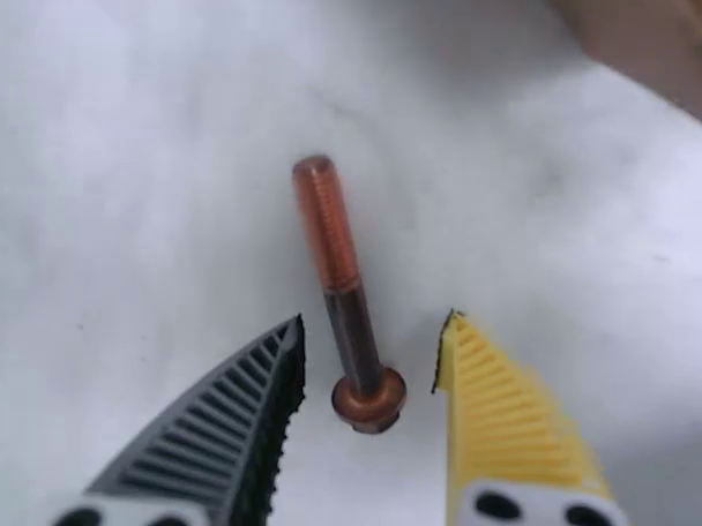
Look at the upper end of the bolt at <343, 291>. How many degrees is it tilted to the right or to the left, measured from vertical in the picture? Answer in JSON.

{"direction": "left", "degrees": 14}

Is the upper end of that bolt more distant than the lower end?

no

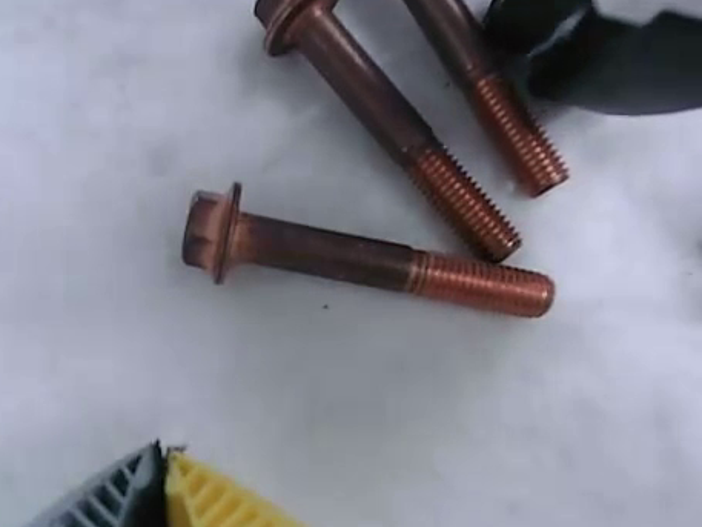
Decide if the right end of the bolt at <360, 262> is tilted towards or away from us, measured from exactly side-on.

away

